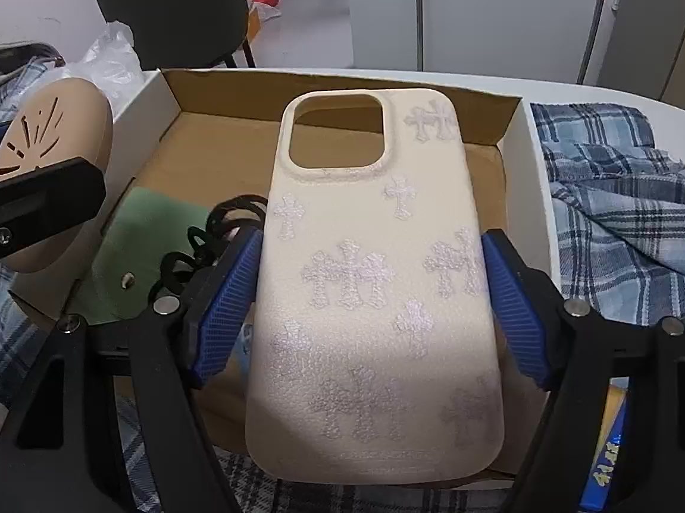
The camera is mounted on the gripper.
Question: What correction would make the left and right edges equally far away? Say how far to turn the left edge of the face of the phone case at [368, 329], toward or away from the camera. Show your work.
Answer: Normal (right, down, forward): x=-0.09, y=-0.40, z=-0.91
Result: Turn it 2 degrees toward the camera.

